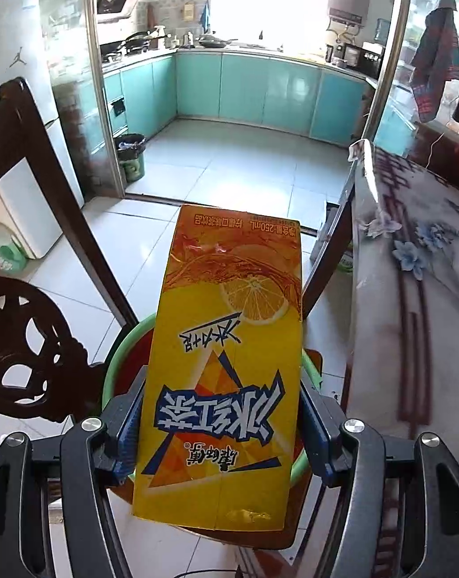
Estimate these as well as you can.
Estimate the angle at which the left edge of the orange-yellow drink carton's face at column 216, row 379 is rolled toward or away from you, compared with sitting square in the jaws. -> 0 degrees.
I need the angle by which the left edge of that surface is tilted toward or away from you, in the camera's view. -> 0 degrees.
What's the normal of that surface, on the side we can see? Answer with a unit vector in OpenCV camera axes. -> (0.05, -0.41, -0.91)
